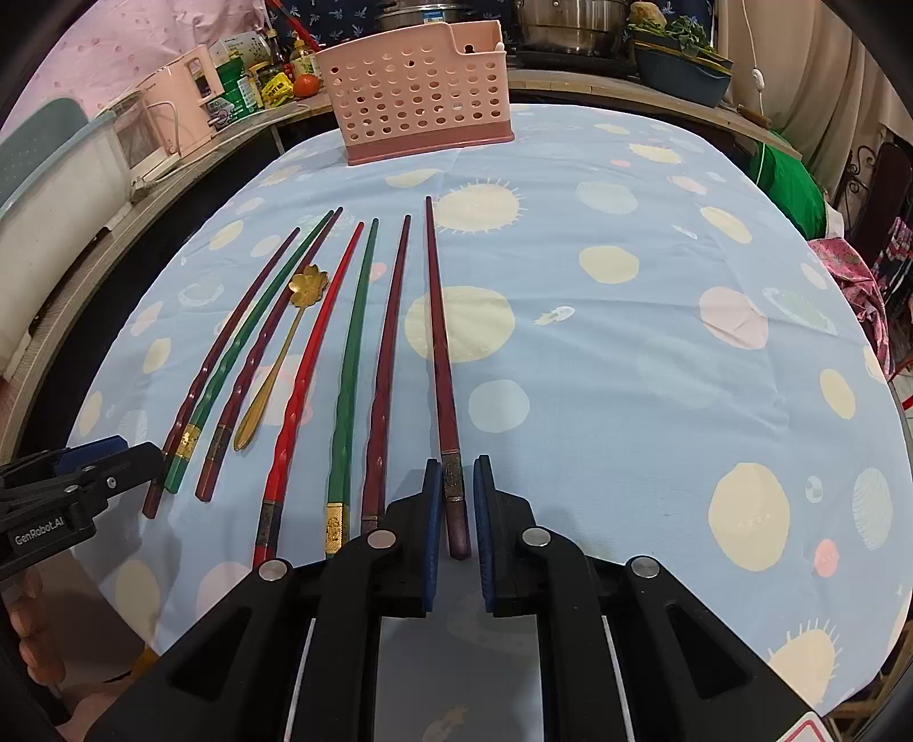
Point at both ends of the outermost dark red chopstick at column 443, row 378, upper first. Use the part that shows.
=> column 428, row 196 and column 461, row 559
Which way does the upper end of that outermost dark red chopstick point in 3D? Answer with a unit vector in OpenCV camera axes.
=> (-0.10, -0.81, 0.58)
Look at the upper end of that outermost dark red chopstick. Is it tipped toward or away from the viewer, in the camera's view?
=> away from the viewer
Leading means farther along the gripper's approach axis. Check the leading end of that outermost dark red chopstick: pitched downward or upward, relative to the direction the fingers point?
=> upward
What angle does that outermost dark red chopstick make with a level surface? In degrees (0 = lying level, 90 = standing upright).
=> 0 deg
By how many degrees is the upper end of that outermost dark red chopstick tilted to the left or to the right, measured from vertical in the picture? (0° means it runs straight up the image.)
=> 5 deg to the left
